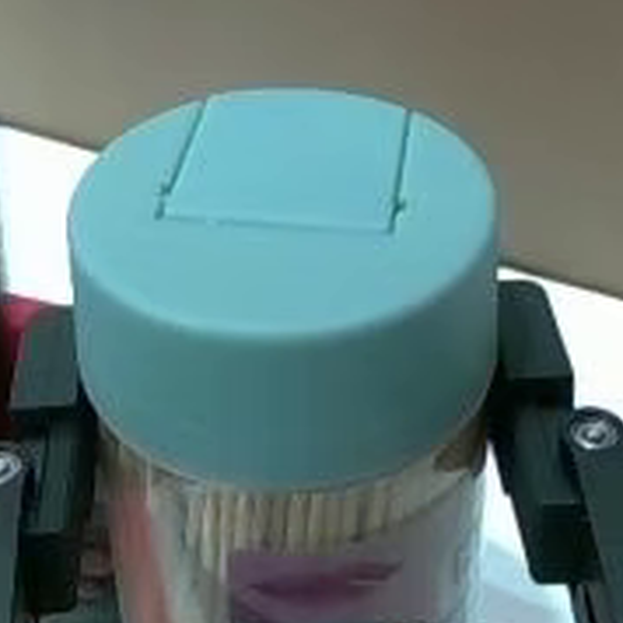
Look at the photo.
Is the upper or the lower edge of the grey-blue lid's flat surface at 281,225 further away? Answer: upper
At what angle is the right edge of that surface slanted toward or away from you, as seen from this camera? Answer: 2 deg toward
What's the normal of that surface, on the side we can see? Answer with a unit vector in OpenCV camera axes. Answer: [-0.01, -0.78, -0.62]
